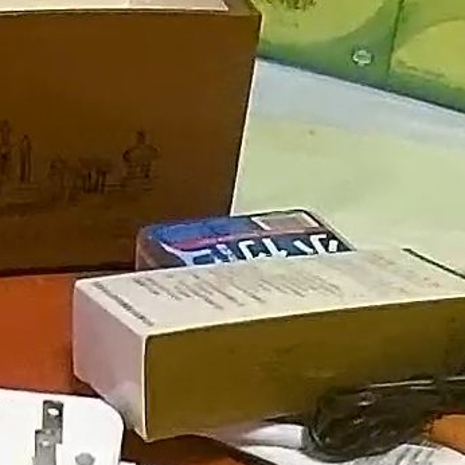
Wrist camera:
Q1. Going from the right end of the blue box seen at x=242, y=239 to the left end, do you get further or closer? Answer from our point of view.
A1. Closer.

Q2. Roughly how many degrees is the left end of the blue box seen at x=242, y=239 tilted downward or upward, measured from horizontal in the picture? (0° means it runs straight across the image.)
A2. 5 degrees downward.

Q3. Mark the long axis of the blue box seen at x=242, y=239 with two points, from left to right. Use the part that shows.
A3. x=134, y=249 and x=351, y=232

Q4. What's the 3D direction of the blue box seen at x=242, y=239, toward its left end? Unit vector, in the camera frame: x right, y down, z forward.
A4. (-0.92, 0.08, -0.39)

